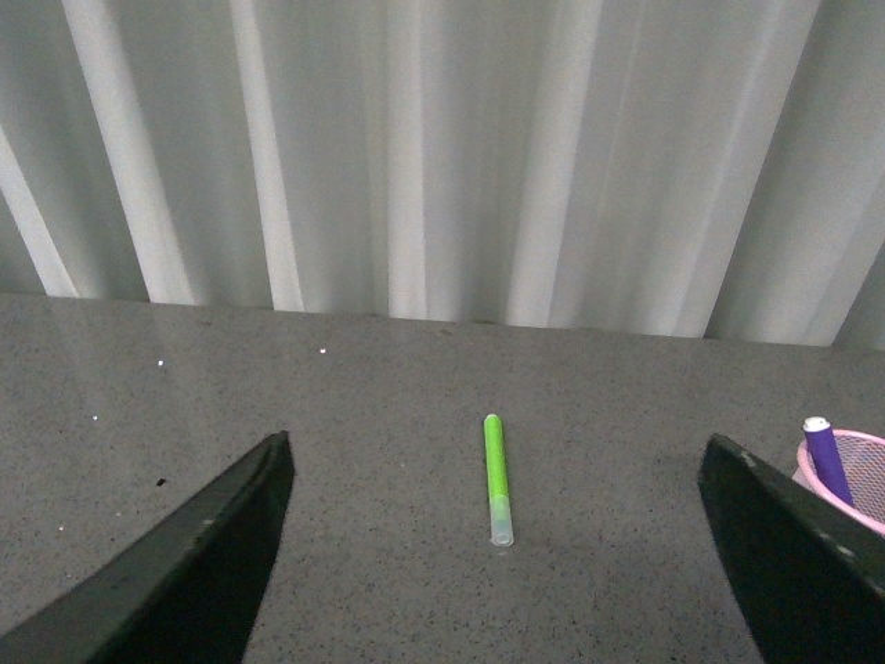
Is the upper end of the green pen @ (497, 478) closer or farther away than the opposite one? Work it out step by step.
Ends: upper (492, 414); lower (502, 546)
Axis, lower to upper (right, down, forward): (0.02, -0.54, 0.84)
Result: farther away

